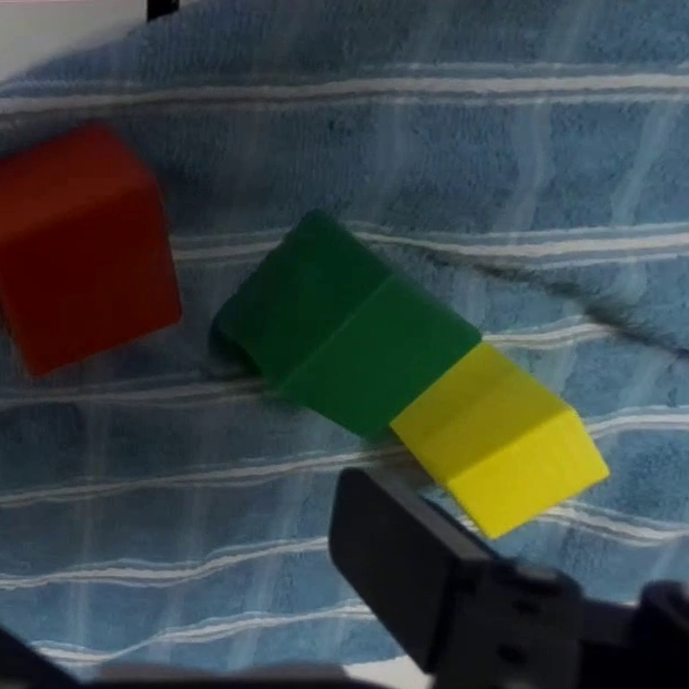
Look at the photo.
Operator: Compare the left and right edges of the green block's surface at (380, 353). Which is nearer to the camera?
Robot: the left edge
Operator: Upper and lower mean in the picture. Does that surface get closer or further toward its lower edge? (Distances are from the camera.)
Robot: further
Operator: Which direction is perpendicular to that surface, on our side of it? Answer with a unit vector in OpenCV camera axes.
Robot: x=0.45, y=0.54, z=-0.71
